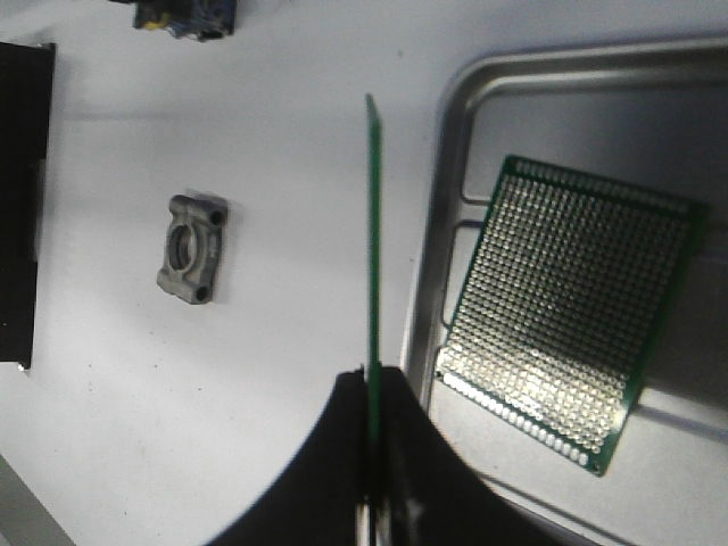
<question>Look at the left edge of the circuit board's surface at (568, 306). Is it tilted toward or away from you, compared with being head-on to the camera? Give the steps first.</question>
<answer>Normal (right, down, forward): x=-0.66, y=-0.02, z=-0.75
Result: away from me</answer>
